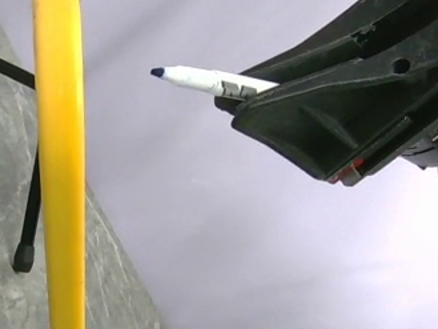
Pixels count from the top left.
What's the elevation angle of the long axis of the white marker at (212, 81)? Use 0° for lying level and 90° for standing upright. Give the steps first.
Ends: right (274, 92); left (151, 71)
Axis, left to right (right, down, forward): [0.70, 0.05, 0.71]
Up: [0.87, -0.49, -0.07]
Result: 32 degrees
